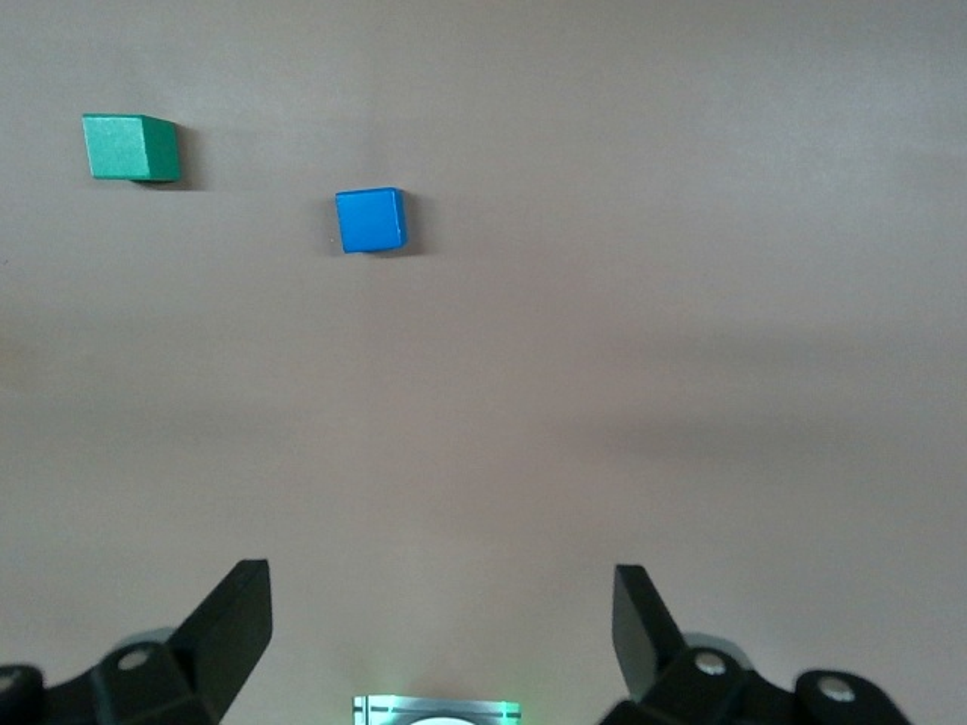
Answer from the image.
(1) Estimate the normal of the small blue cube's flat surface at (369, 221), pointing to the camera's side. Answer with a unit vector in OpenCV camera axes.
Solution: (-0.01, 0.28, -0.96)
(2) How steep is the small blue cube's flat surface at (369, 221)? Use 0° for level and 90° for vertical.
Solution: 1°
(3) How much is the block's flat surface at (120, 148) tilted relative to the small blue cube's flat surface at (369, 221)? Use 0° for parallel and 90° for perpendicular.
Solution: 2°
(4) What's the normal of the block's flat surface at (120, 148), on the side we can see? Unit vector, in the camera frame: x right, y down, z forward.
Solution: (0.02, 0.25, -0.97)
